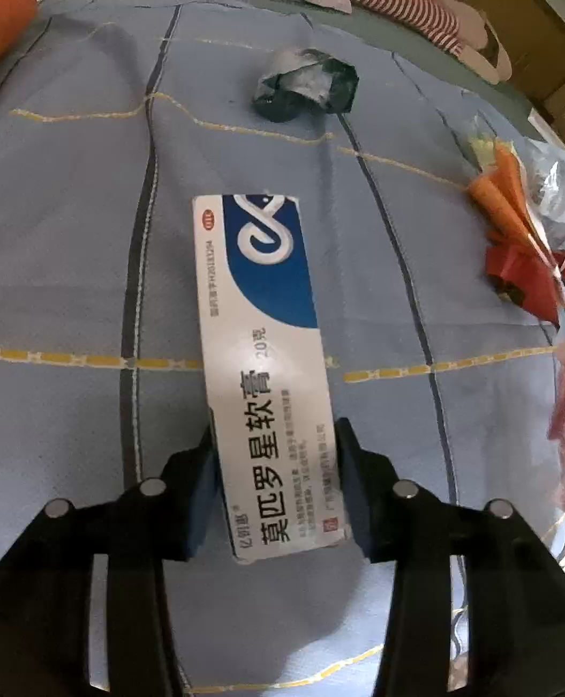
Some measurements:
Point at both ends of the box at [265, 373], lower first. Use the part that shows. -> [295, 556] and [239, 189]
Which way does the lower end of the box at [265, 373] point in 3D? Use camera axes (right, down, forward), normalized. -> [0.16, 0.98, -0.14]
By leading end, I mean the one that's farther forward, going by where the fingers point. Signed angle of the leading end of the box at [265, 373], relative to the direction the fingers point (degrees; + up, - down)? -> 66
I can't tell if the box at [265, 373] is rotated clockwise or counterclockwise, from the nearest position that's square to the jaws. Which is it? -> Counterclockwise
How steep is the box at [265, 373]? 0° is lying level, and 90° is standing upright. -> 4 degrees
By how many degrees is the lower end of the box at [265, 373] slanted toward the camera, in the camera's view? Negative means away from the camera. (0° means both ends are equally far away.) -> 6
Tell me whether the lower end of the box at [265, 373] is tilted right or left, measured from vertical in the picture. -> Right
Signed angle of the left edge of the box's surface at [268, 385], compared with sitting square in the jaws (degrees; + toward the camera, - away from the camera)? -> 10
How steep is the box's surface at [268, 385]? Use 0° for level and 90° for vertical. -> 9 degrees
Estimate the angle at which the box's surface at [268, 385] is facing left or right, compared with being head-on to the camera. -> Right by 9 degrees
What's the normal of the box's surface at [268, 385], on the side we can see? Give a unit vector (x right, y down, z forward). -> [0.20, -0.17, -0.96]
